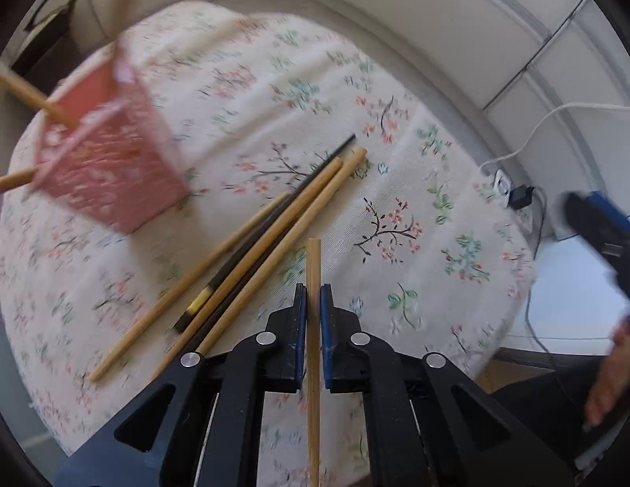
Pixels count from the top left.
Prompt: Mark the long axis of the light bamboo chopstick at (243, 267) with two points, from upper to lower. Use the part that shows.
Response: (341, 160) and (153, 378)

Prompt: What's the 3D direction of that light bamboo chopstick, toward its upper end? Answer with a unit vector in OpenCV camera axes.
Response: [0.63, -0.75, 0.21]

